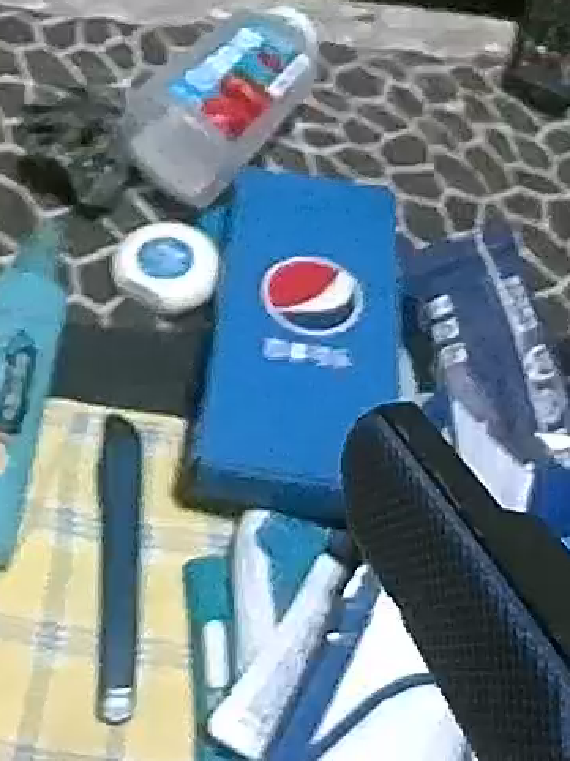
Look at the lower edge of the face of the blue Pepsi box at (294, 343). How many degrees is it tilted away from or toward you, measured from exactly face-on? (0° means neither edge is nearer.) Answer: toward by 38 degrees
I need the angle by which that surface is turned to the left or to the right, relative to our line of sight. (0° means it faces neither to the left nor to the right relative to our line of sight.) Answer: right by 16 degrees
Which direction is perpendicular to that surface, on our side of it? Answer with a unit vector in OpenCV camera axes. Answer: (0.22, -0.57, -0.79)
